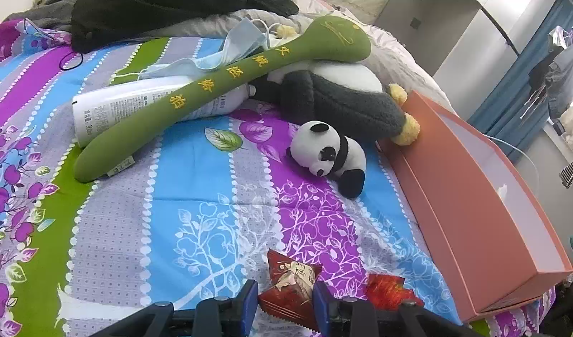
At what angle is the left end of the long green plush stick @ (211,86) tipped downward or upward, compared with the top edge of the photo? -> down by 27°
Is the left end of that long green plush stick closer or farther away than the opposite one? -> closer
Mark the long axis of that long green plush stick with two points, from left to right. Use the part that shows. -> (75,177) and (366,30)
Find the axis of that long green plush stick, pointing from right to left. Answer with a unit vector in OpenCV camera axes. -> [-0.71, 0.53, -0.47]
